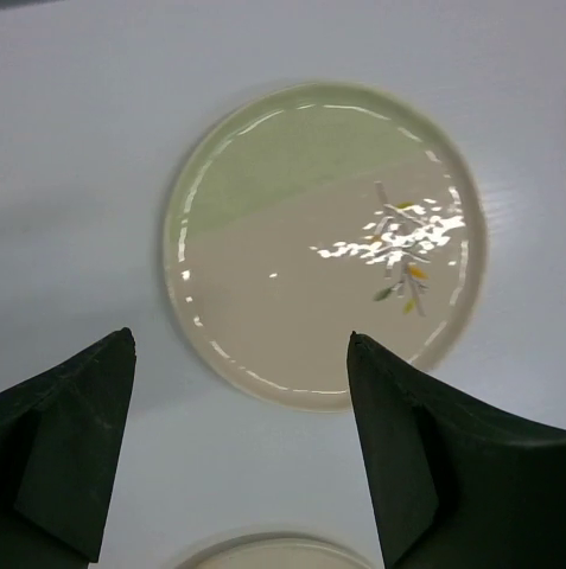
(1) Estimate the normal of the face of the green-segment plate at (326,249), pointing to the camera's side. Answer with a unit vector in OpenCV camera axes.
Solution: (0.15, 0.08, -0.99)
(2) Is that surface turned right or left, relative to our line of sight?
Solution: Right
